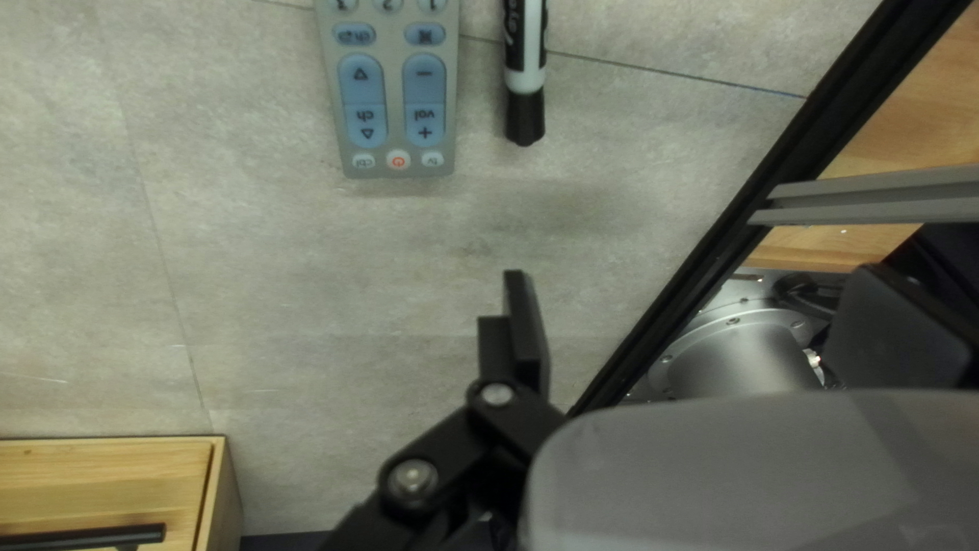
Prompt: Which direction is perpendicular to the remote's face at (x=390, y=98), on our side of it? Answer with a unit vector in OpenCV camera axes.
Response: (0.11, 0.80, -0.59)

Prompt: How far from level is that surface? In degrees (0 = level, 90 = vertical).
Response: 4°

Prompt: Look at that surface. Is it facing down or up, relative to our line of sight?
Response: Down

